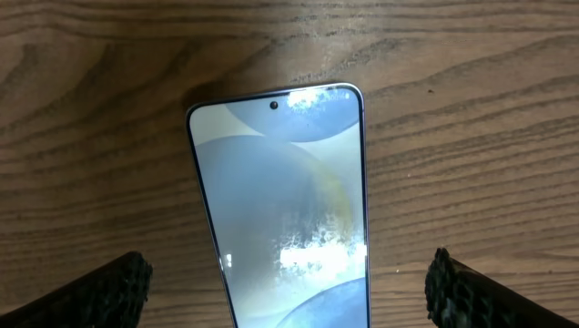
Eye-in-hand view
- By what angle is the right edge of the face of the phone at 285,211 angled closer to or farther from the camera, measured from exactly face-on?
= 4 degrees farther
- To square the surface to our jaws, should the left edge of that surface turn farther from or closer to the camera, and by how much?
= Turn it 5 degrees farther from the camera
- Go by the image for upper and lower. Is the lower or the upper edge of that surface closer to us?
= Upper
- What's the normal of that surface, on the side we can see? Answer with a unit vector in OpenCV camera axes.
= (0.08, 0.32, -0.94)
